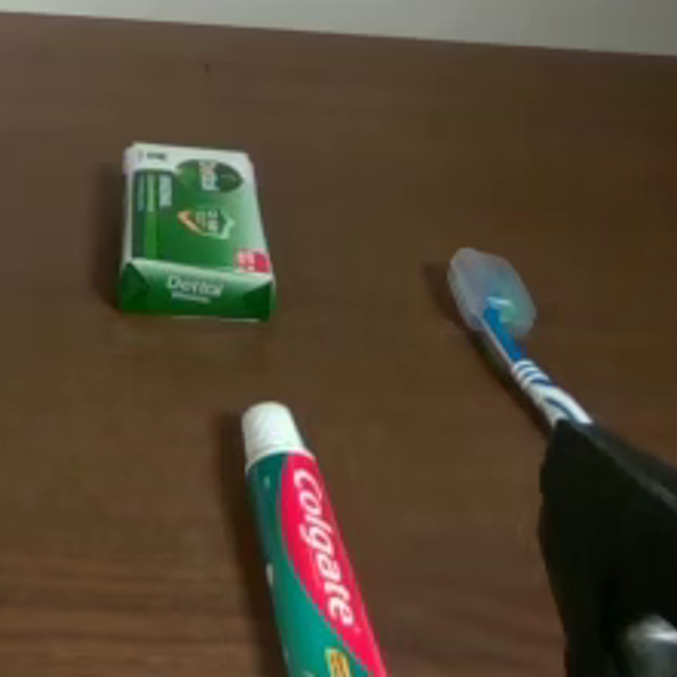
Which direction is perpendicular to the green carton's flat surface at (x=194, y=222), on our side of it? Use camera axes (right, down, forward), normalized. x=0.22, y=-0.72, z=-0.66
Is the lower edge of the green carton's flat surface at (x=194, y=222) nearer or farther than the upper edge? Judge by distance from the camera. Nearer.
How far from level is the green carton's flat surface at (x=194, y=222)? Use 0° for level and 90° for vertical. 3°.
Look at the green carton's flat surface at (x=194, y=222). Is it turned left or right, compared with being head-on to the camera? Right.
